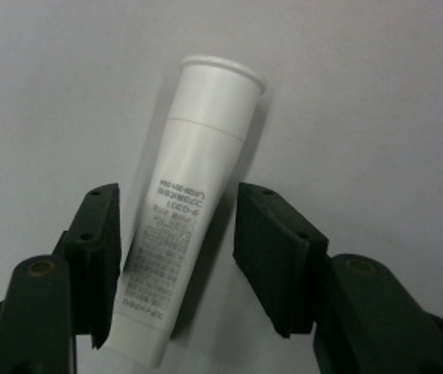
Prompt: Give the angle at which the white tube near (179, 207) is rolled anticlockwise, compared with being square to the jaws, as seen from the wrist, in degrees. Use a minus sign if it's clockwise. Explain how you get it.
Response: Ends: upper (228, 59); lower (128, 359)
Axis, lower to upper (right, down, forward): [0.31, -0.95, 0.00]
Fingers: [-0.19, -0.30, 0.93]
Result: -18

